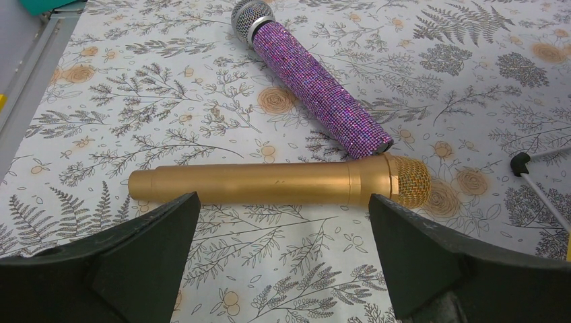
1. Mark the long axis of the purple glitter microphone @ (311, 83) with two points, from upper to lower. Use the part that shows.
(236, 4) and (379, 156)
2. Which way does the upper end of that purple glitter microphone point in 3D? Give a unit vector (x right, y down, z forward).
x=-0.56, y=-0.73, z=0.39
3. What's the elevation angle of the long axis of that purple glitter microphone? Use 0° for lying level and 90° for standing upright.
3 degrees
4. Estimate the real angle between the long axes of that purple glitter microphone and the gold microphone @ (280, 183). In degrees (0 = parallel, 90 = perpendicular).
56 degrees
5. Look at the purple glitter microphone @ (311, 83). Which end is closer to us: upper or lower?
Lower
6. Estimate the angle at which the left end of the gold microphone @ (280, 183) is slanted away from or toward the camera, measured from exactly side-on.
6 degrees away
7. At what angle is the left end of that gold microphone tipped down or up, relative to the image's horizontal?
1 degree down
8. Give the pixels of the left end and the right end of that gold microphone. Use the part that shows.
(128, 186) and (430, 179)
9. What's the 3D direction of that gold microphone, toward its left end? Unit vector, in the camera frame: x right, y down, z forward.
x=-1.00, y=0.03, z=0.06
